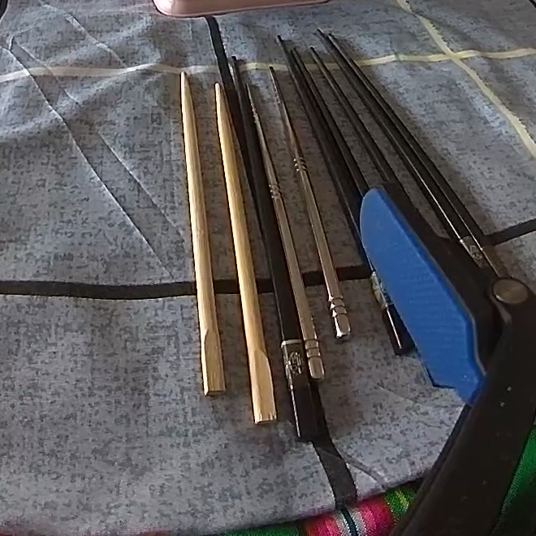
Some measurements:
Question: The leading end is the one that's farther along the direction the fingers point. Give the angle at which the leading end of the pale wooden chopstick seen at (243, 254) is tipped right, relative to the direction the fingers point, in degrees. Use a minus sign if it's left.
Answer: -1

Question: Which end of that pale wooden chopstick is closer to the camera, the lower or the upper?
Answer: lower

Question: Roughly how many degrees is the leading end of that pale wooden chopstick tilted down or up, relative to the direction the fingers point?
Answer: 15° up

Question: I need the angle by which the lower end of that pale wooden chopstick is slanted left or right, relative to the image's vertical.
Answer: 8° right

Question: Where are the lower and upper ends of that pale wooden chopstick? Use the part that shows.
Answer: (265, 422) and (218, 83)

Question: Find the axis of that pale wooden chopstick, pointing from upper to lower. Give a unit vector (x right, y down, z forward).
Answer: [0.15, 0.82, -0.56]

